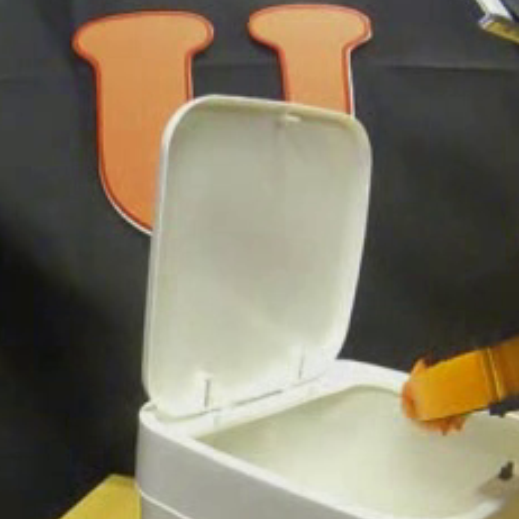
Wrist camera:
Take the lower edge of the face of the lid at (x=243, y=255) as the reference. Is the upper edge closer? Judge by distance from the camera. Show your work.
Normal (right, down, forward): (0.77, 0.19, -0.60)
Result: yes
